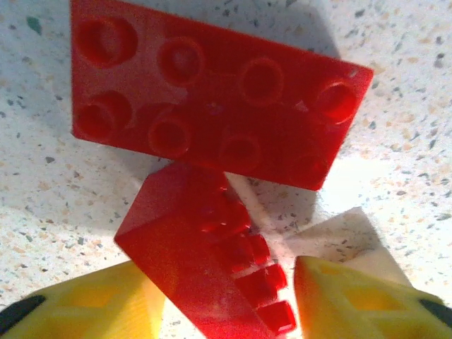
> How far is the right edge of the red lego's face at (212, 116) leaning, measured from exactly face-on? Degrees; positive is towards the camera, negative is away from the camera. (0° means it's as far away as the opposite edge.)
4
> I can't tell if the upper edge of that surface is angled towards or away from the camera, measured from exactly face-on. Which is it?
Towards.
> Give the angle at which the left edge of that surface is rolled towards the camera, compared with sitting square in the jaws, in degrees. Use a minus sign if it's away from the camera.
0
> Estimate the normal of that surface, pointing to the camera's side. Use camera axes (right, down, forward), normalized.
x=-0.02, y=0.40, z=-0.92
